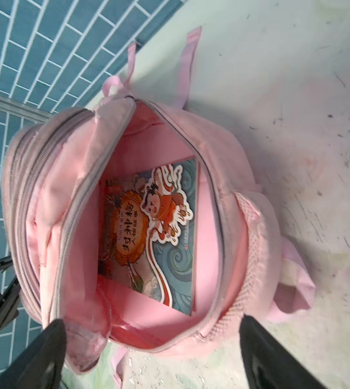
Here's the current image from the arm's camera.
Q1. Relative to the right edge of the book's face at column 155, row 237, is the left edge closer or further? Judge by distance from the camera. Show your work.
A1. Normal (right, down, forward): [-0.65, -0.12, -0.75]
Result: Further

